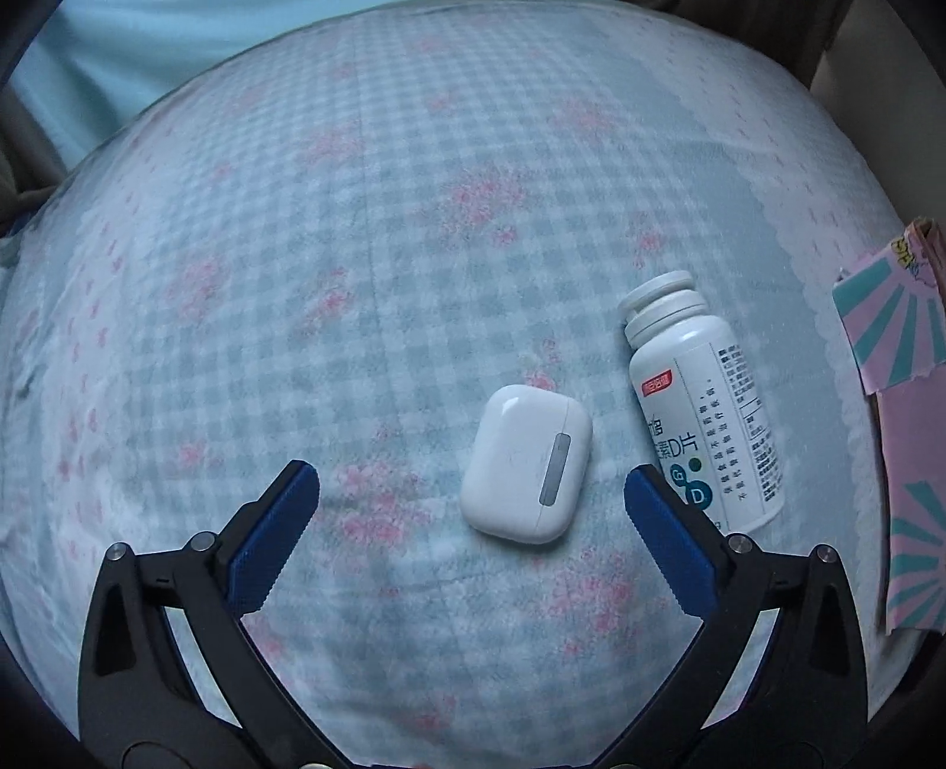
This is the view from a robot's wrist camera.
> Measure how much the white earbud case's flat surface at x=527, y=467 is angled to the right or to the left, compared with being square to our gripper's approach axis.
To the right by 1 degree.
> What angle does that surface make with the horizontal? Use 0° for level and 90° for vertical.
3 degrees.
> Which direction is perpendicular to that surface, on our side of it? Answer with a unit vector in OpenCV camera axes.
x=0.02, y=-0.26, z=-0.96
